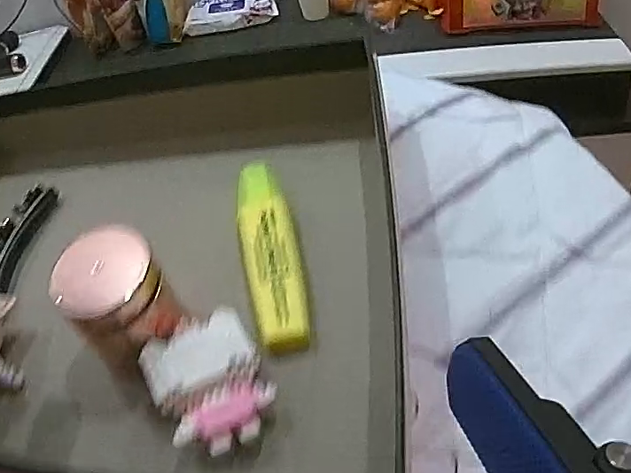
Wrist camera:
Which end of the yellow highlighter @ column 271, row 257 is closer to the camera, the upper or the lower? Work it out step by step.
Ends: lower column 287, row 351; upper column 254, row 162
Axis, upper to lower (right, down, forward): [0.19, 0.79, -0.58]
Result: Lower

